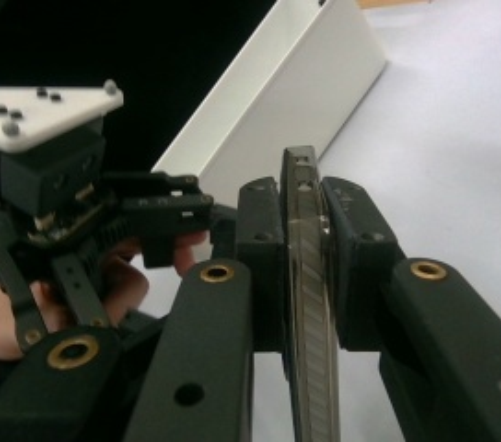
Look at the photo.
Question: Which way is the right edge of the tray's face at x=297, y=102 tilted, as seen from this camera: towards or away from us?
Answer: away

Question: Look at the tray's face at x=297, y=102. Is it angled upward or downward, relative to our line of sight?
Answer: down

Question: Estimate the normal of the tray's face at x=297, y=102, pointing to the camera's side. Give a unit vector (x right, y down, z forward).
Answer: (0.51, 0.37, -0.78)

